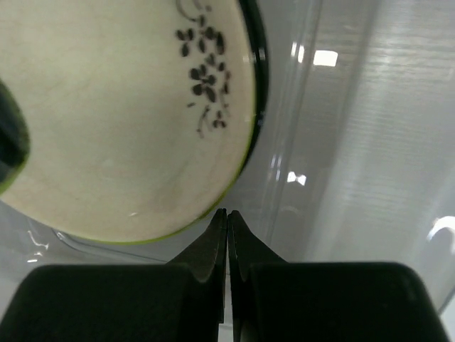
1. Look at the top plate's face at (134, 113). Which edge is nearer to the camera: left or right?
right
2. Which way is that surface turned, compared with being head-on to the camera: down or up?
down
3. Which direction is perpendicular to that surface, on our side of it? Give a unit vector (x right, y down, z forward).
[-0.27, 0.39, -0.88]
